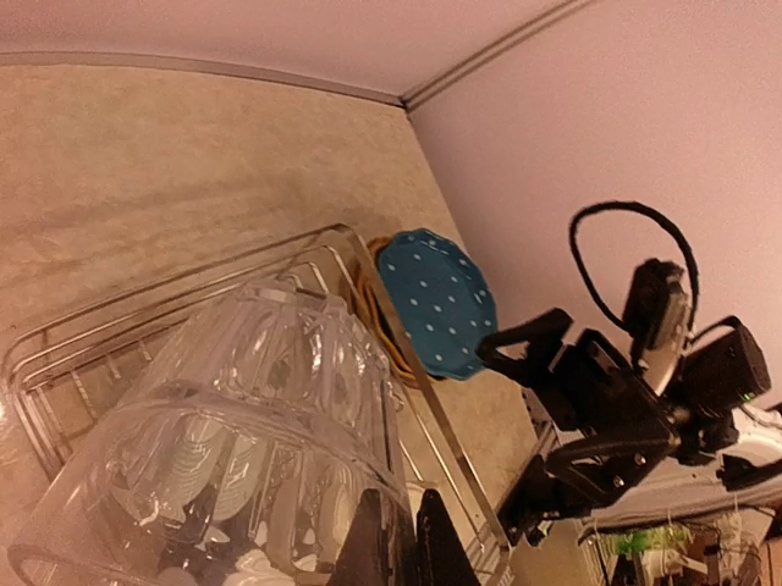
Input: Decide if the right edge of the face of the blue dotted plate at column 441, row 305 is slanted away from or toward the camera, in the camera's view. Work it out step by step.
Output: Normal (right, down, forward): [0.59, -0.39, -0.71]
Result: Away.
